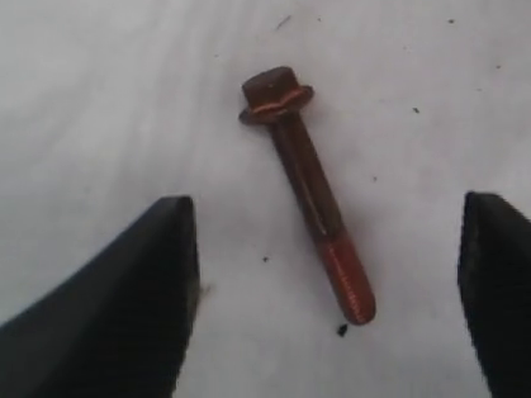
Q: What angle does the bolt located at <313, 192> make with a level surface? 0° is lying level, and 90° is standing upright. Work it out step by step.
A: Ends: upper <263, 72>; lower <366, 322>
Axis, lower to upper (right, down, forward): x=-0.39, y=-0.88, z=-0.28
Up: x=0.20, y=0.20, z=-0.96
Result: 1 degree
